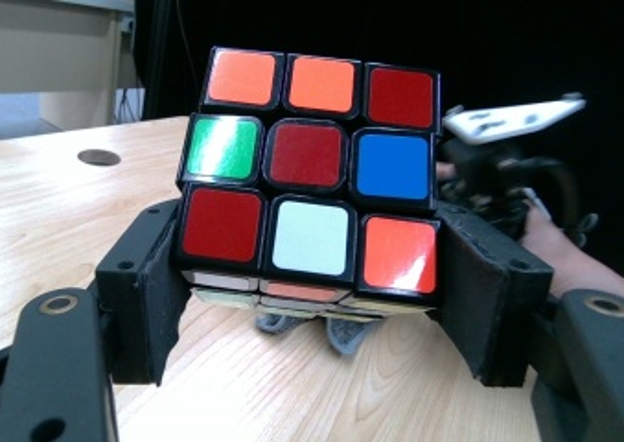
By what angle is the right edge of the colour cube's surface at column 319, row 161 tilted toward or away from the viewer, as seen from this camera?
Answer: 5° away from the viewer.
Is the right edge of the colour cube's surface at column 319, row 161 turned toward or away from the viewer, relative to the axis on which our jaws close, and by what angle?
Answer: 3° toward the viewer.
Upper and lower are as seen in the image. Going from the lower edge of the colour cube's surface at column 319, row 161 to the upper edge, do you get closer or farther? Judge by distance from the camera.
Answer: Farther.
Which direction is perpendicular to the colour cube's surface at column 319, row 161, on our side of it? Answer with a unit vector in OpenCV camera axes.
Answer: [0.06, -0.27, -0.96]
